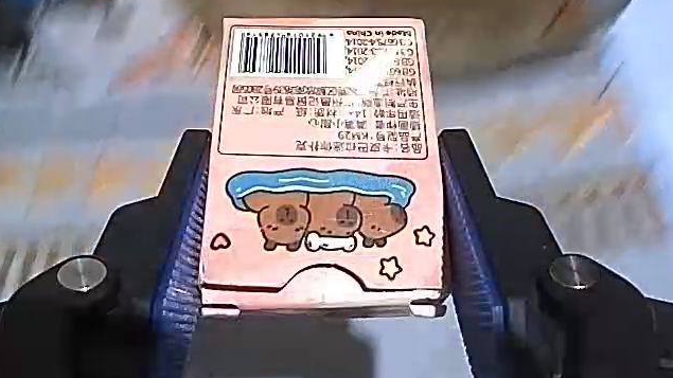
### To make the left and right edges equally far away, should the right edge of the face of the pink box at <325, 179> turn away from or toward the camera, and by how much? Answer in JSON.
{"turn": "none", "degrees": 0}

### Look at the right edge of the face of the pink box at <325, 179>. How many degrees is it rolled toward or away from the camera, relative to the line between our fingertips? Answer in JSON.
{"direction": "toward", "degrees": 1}

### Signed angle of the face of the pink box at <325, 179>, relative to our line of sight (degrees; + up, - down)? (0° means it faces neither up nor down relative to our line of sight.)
22

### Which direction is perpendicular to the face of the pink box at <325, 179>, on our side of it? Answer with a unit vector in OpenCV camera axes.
x=0.02, y=-0.36, z=-0.93

